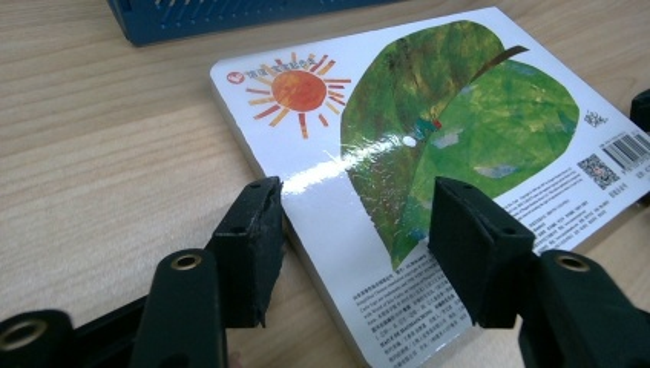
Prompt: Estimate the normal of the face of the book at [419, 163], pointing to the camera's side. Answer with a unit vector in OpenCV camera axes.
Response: x=0.17, y=-0.49, z=-0.86

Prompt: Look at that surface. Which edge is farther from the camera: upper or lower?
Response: upper

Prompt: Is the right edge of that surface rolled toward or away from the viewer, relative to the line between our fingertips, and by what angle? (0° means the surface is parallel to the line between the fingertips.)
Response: 10° away

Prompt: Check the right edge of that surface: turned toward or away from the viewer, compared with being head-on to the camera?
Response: away

